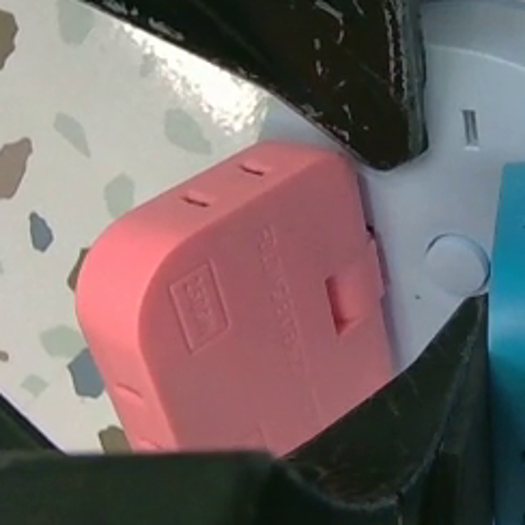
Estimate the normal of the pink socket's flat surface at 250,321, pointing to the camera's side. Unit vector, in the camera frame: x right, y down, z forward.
x=0.70, y=0.19, z=-0.69
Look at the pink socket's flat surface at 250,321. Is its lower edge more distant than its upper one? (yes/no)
yes
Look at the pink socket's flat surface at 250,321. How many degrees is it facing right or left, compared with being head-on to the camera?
46° right
